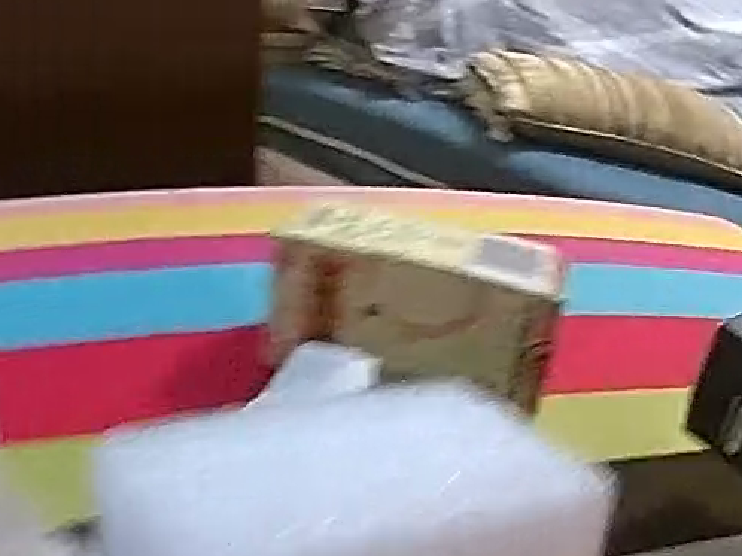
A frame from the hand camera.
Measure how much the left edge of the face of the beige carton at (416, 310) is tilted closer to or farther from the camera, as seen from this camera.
farther by 10°
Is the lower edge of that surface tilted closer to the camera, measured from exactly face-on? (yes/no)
no
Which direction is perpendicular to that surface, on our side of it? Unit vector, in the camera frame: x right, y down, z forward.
[-0.20, 0.32, -0.92]
